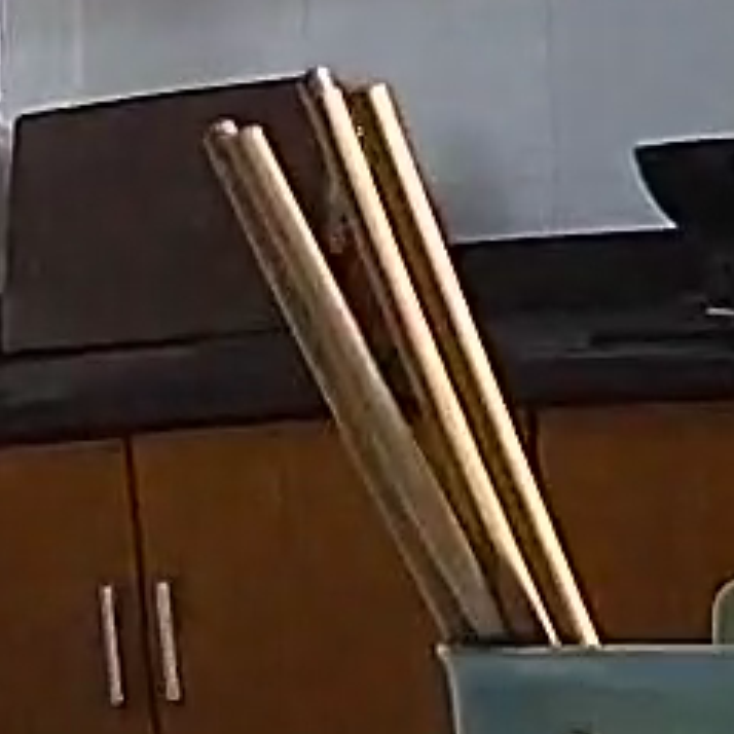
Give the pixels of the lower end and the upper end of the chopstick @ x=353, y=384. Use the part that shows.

x=487, y=647 and x=225, y=118

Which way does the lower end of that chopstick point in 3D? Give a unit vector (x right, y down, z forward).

[0.42, 0.83, 0.36]

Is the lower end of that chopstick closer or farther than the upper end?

farther

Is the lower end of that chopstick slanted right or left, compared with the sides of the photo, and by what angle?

right by 26 degrees

